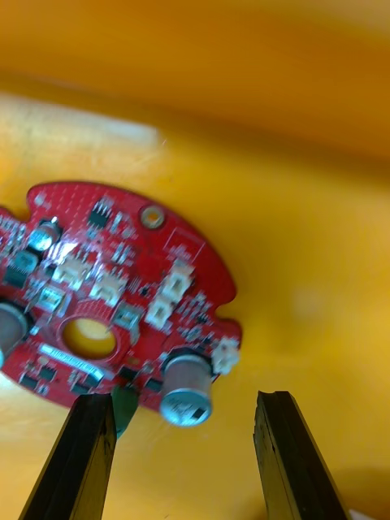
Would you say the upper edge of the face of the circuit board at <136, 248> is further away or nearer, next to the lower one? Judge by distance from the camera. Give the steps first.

Normal (right, down, forward): [0.03, 0.32, -0.95]
Result: nearer

